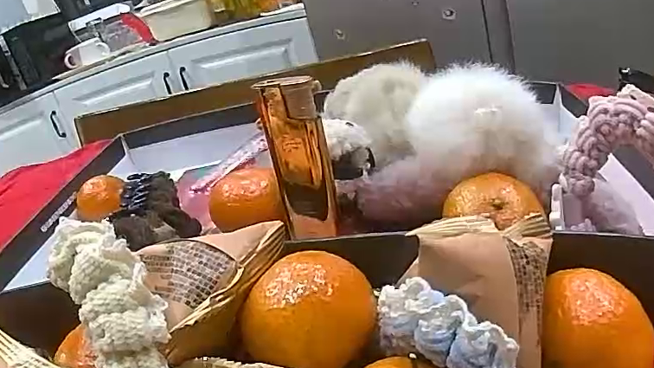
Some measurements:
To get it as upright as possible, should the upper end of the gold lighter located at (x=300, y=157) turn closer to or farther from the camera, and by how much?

turn it 1 deg closer to the camera

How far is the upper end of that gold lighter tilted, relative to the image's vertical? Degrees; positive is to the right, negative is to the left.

-14

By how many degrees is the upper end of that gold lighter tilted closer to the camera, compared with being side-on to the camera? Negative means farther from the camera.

18

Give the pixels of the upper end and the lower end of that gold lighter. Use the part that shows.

(x=279, y=77) and (x=319, y=238)

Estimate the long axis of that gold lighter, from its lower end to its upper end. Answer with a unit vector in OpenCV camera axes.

x=-0.17, y=-0.92, z=-0.36

